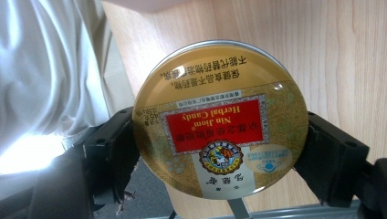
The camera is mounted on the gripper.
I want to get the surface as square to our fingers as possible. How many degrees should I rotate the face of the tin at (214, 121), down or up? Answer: turn it up by 2°
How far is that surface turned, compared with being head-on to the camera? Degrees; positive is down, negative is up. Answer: 23
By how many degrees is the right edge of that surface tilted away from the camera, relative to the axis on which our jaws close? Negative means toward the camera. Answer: -5
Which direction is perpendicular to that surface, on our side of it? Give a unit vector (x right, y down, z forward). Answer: (-0.08, 0.34, -0.94)
